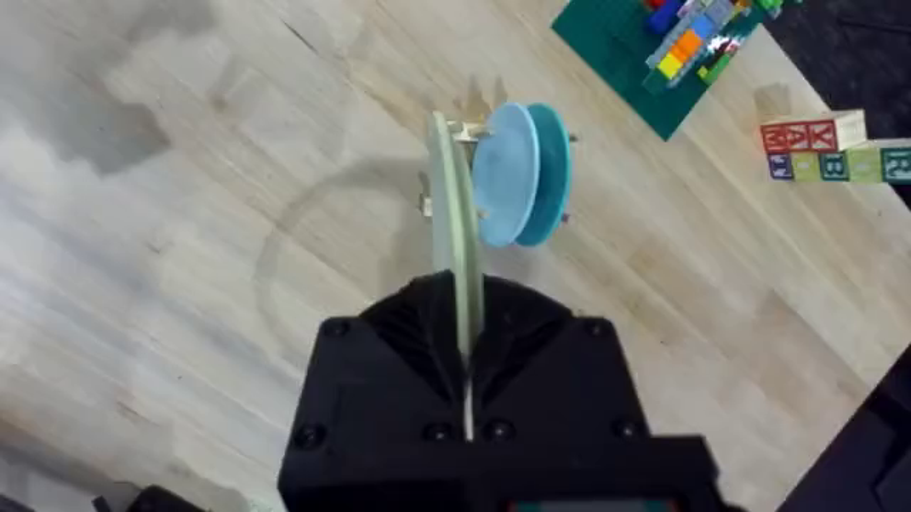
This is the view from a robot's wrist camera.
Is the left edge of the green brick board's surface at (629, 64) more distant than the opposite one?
no
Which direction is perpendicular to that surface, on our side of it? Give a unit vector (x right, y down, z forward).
[0.19, 0.19, -0.96]
